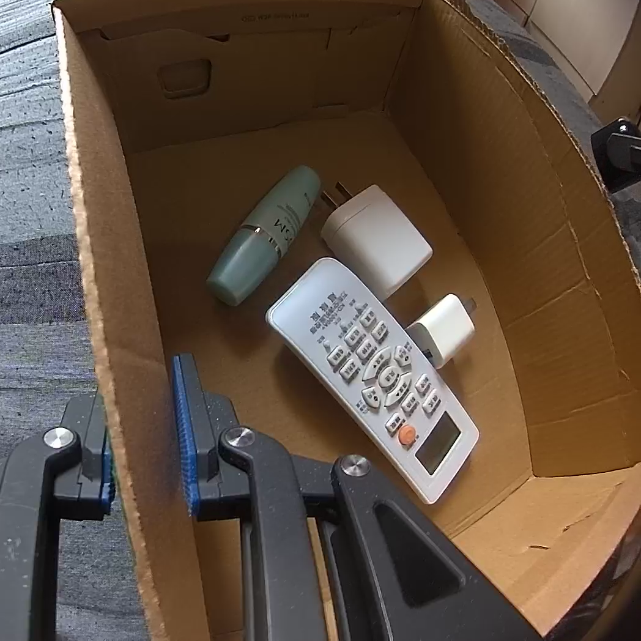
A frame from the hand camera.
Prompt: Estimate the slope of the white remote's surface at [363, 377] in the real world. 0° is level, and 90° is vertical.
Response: 7 degrees

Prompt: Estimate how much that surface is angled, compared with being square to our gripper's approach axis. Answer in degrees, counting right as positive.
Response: -7

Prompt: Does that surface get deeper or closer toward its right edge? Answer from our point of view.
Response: Deeper

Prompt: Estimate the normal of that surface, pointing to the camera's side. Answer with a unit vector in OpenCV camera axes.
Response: [0.36, -0.20, -0.91]

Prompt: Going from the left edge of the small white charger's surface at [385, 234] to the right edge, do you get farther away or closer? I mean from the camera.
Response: Farther away

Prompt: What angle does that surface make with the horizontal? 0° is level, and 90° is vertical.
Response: 3 degrees

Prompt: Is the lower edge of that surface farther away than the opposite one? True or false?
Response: False

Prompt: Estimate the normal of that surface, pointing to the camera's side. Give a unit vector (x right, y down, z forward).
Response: [0.25, -0.27, -0.93]

